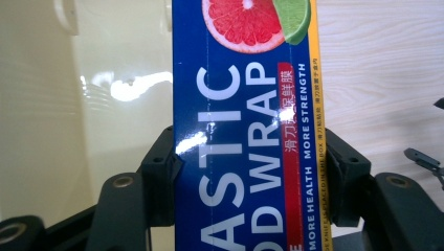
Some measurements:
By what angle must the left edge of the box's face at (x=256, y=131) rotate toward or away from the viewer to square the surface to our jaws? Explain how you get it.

Normal (right, down, forward): (0.00, -0.09, -1.00)
Line between the fingertips: (1.00, 0.00, 0.00)
Result: 0°

